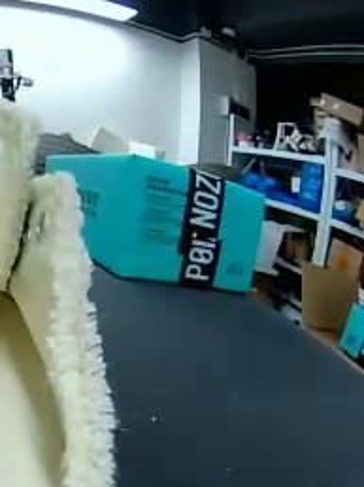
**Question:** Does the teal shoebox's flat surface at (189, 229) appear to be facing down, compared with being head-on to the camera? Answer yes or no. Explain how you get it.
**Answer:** Normal (right, down, forward): [0.55, 0.21, -0.80]
Result: Yes.

